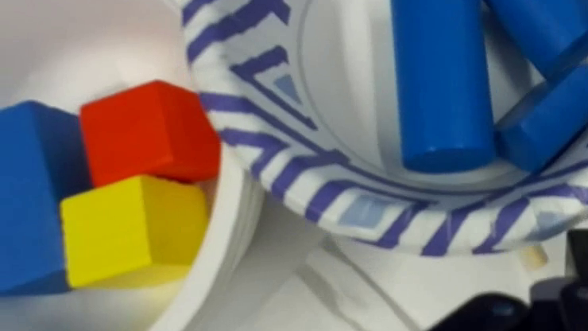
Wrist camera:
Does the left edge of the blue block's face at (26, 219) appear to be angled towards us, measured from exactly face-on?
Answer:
nope
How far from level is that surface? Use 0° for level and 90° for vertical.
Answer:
4°
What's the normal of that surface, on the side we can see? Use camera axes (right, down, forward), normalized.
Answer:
(-0.38, -0.18, -0.91)
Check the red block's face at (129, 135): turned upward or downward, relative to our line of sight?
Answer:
upward
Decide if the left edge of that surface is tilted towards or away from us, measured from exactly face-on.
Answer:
away from us
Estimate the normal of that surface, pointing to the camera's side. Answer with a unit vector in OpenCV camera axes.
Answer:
(-0.51, -0.17, -0.84)
